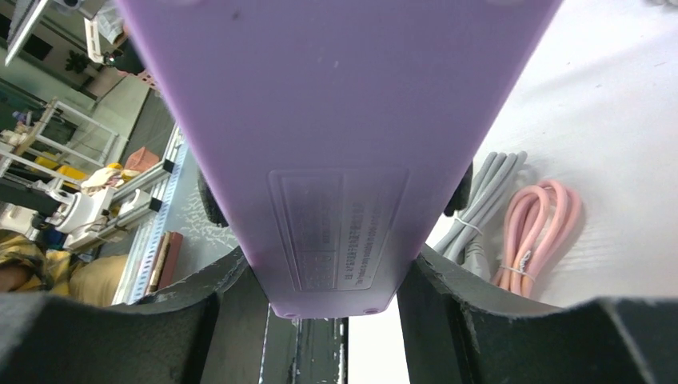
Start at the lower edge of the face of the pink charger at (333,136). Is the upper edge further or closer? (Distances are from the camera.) closer
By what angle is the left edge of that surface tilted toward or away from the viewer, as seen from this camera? toward by 4 degrees
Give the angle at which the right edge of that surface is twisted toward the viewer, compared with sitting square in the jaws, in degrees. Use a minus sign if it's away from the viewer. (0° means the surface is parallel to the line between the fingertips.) -3
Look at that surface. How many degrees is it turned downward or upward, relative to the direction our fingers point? down by 3 degrees
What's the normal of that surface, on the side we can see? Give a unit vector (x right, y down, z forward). (0.06, 0.80, -0.59)
